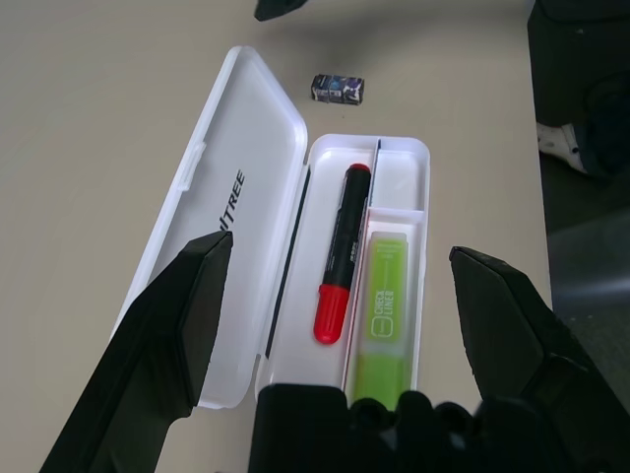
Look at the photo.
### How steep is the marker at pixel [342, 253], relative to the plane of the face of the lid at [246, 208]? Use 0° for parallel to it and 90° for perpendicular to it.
1 deg

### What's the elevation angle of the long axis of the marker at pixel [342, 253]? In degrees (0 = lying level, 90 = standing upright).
1 deg

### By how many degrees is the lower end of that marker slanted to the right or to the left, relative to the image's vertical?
Left by 11 deg

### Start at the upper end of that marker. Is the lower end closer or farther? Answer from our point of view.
Closer

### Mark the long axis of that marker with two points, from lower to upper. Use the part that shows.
[325, 344] and [359, 163]

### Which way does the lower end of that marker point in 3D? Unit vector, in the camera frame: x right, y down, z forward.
[-0.20, 0.88, -0.43]

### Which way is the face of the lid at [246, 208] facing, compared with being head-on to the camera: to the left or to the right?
Right

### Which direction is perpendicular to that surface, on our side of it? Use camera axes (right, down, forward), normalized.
[0.87, -0.07, -0.49]

